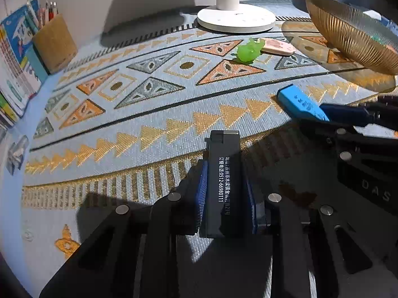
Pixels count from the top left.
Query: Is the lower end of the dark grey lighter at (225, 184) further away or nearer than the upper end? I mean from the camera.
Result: nearer
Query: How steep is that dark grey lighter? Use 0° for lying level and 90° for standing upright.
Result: 2 degrees
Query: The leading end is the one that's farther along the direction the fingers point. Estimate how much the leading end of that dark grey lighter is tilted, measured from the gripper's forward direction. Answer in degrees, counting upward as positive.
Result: 40
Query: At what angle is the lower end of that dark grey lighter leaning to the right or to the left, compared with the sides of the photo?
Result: 1 degree right
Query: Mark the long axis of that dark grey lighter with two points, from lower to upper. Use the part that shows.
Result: (226, 239) and (223, 129)
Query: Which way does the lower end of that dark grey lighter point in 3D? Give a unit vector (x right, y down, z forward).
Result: x=-0.05, y=0.90, z=-0.43
